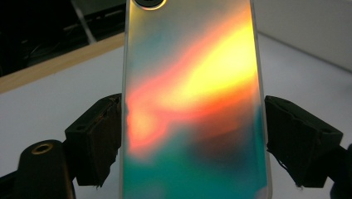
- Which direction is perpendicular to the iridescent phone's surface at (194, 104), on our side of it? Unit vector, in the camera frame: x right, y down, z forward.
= [0.00, -0.09, -1.00]
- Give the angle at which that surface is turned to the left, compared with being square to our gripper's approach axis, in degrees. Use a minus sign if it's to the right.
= 0
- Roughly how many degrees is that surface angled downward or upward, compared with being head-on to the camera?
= Up by 4 degrees
